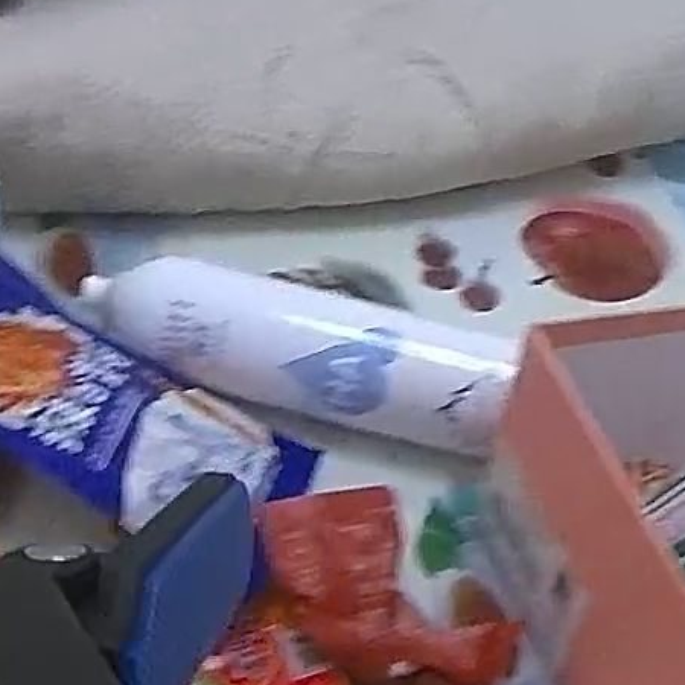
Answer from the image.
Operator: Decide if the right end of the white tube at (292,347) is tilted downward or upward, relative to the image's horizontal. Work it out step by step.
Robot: Ends: right (505,409); left (82,281)
Result: Down.
